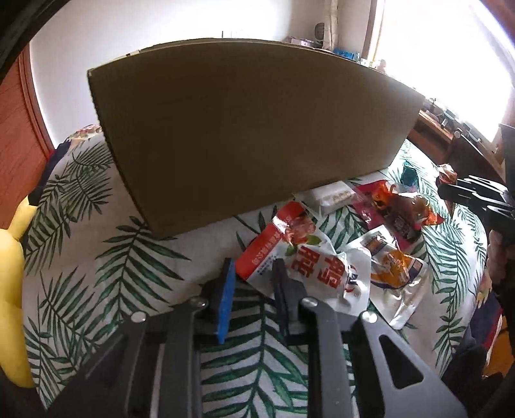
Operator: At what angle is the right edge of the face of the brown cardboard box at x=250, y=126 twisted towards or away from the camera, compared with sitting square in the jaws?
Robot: away from the camera by 25°
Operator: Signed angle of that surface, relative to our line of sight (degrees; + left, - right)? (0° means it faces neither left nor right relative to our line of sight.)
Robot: -27
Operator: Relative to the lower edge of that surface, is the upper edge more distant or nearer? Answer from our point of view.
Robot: nearer
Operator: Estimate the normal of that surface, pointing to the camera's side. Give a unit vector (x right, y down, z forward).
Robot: [0.43, 0.75, -0.51]
